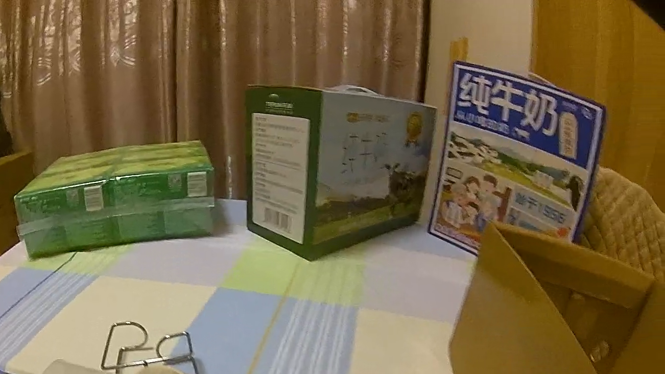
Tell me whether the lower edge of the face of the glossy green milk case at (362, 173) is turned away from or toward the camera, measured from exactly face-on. Away
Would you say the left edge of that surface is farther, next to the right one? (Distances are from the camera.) No
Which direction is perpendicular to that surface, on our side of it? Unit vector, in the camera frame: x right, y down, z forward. x=0.75, y=0.24, z=-0.61
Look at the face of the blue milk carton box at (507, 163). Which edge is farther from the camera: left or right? Left
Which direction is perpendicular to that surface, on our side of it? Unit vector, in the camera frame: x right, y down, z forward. x=-0.65, y=0.13, z=-0.75
